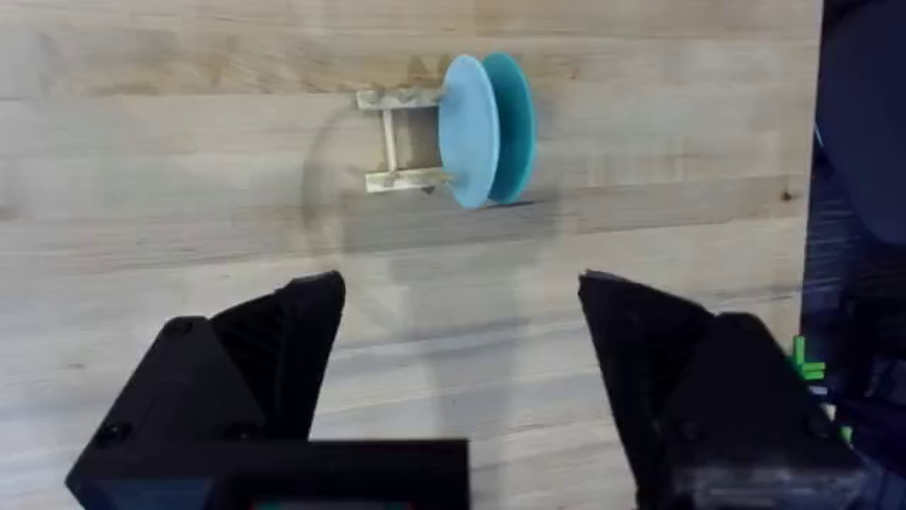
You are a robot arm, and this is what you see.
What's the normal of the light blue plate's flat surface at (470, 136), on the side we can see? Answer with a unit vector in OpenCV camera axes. (-0.94, 0.12, -0.34)
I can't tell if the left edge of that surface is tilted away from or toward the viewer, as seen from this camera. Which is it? away
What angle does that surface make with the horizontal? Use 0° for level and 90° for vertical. 82°
